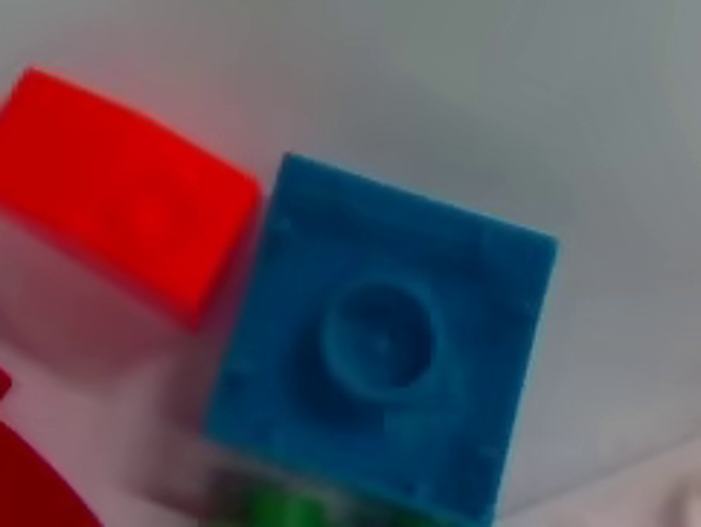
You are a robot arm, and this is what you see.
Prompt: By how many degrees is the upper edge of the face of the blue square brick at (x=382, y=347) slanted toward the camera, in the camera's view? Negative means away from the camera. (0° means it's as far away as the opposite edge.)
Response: -7

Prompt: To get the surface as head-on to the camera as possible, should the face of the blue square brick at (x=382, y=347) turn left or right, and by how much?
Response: turn it 3 degrees left

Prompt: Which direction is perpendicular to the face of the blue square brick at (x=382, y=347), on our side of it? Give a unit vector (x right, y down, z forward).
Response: (0.04, -0.17, -0.98)

